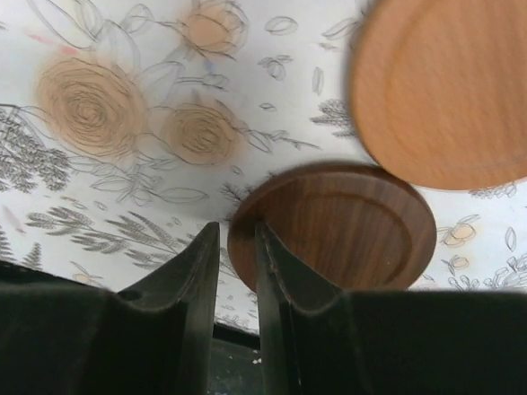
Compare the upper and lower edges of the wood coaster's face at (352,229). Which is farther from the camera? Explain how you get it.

Normal (right, down, forward): [-0.05, 0.58, -0.81]
Result: lower

